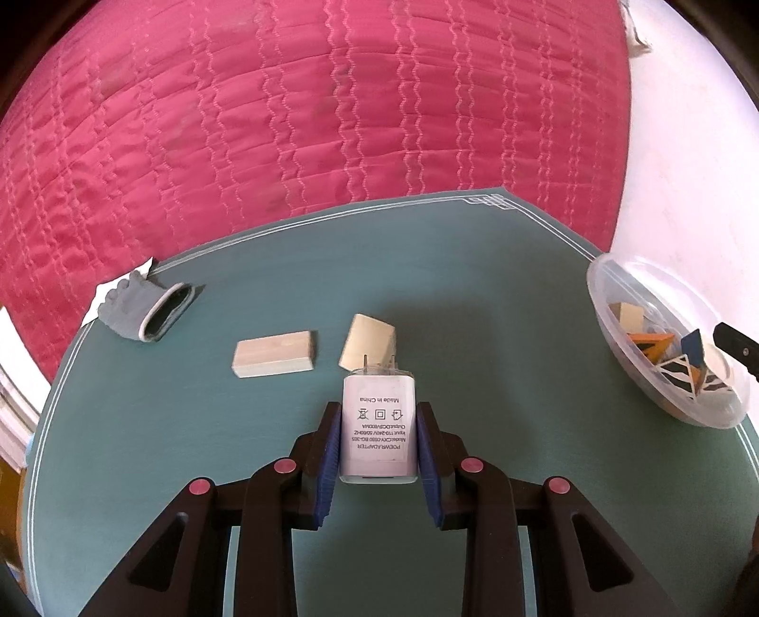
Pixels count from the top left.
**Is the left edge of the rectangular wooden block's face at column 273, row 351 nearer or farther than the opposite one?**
farther

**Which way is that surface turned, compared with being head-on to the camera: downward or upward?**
up

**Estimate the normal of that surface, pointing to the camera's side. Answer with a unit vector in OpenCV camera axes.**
x=-0.08, y=-0.71, z=-0.70

